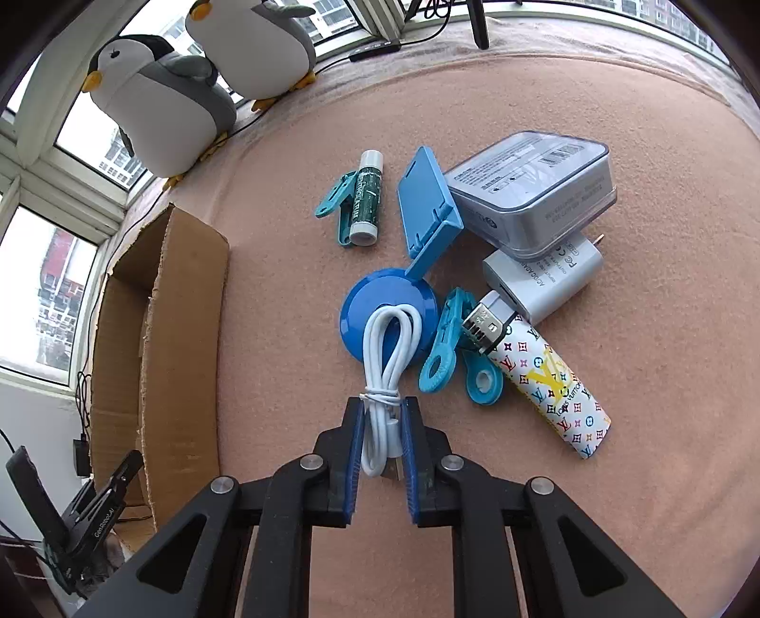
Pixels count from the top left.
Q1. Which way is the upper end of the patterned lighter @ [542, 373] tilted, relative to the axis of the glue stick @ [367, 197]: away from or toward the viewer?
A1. toward the viewer

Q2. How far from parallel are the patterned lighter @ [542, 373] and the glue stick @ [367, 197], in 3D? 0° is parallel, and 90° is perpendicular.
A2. 44 degrees

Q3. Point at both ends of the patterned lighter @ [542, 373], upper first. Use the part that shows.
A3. [477, 303] and [600, 447]

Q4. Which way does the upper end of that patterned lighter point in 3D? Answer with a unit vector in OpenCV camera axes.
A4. [-0.65, -0.70, 0.31]

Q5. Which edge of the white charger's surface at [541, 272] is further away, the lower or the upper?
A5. the upper edge

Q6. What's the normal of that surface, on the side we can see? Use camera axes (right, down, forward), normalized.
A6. [-0.36, -0.33, -0.87]

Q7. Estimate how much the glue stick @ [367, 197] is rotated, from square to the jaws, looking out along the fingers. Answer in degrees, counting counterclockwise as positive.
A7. -4

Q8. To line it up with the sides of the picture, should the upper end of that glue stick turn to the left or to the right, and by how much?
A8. turn it to the left by 6 degrees

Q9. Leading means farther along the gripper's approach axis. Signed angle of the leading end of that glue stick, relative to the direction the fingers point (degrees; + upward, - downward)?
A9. 61

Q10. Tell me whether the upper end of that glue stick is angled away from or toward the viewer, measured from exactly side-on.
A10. away from the viewer

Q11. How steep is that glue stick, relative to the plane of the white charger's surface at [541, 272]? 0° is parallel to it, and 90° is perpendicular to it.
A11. 1 degree

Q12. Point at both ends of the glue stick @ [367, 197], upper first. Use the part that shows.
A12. [372, 149] and [361, 245]

